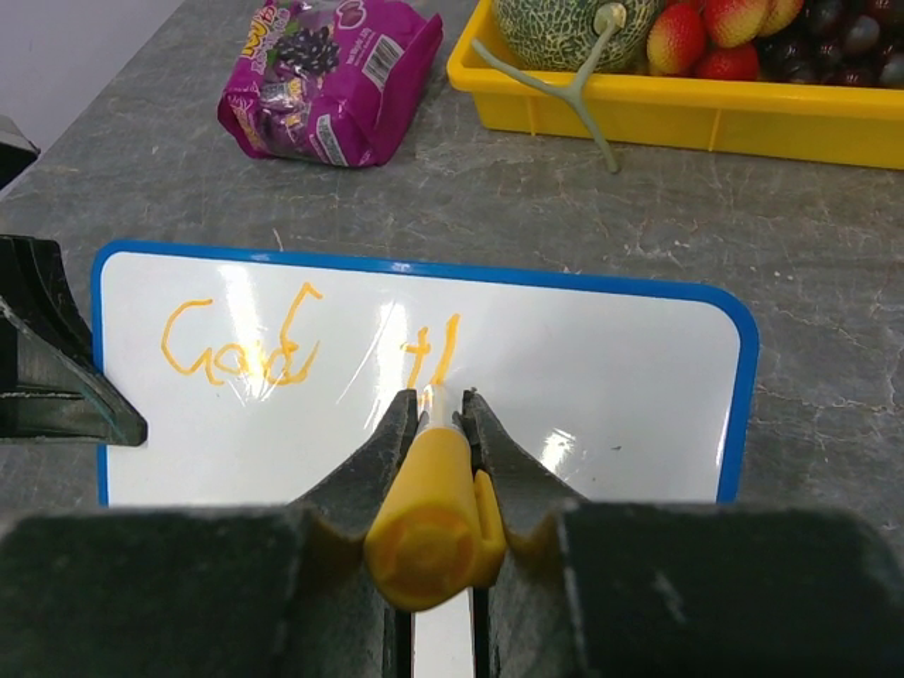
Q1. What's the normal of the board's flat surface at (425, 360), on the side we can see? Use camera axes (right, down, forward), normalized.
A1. (-0.31, 0.10, -0.94)

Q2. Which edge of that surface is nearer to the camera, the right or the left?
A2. The right edge

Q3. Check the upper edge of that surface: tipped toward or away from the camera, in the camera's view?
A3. Toward the camera

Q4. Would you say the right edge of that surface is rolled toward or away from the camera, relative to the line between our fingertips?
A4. Toward the camera

